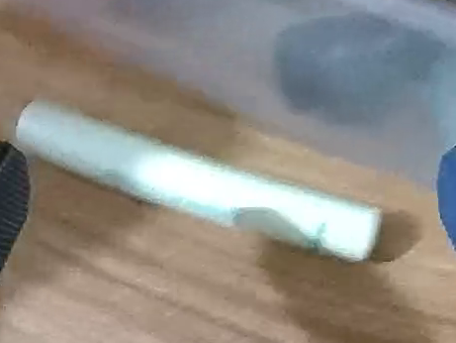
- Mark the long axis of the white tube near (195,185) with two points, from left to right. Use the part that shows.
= (19,119) and (376,239)
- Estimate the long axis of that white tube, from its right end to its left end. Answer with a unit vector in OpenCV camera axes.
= x=-0.93, y=-0.30, z=0.20
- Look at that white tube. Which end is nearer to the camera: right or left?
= the right end
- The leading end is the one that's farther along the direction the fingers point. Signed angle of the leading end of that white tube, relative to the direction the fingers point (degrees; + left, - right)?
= 71
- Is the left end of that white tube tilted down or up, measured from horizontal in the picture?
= up
